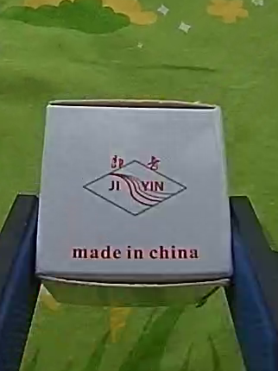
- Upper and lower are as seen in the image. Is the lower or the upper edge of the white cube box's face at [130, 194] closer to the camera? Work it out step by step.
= Normal (right, down, forward): x=0.05, y=-0.36, z=-0.93
Result: the lower edge
